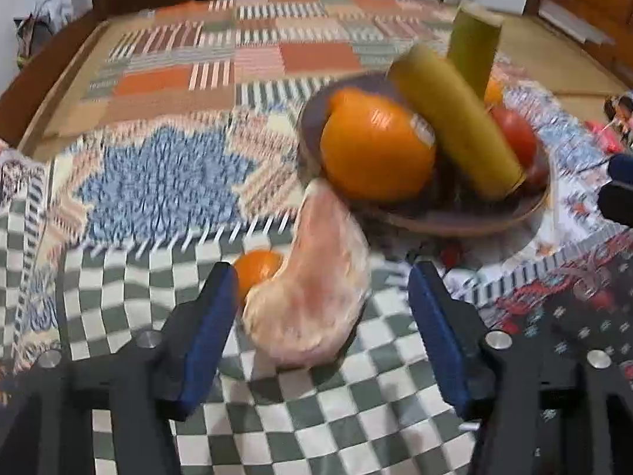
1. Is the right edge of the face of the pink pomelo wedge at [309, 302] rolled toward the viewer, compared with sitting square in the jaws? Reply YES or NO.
NO
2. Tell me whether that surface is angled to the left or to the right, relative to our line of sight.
right
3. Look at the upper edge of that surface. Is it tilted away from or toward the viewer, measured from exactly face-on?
away
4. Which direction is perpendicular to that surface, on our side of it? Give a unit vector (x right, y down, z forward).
(0.48, -0.52, -0.71)
